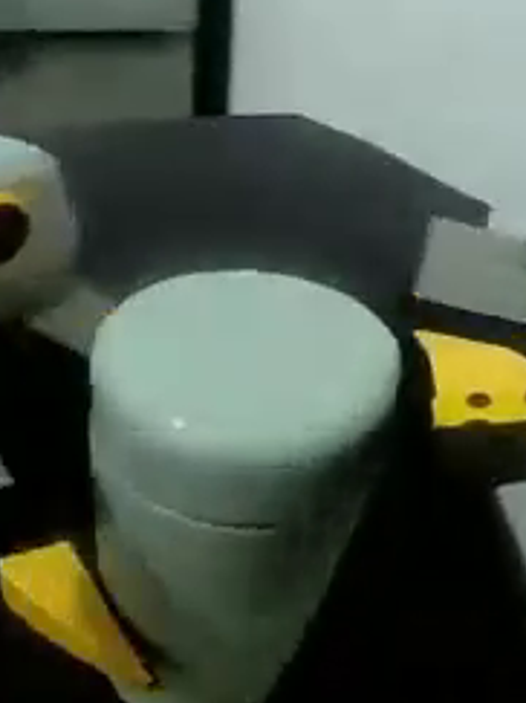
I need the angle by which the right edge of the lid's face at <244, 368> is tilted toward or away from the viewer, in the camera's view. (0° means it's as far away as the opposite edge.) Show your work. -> Normal (right, down, forward): (0.11, -0.72, -0.68)
Result: 8° away
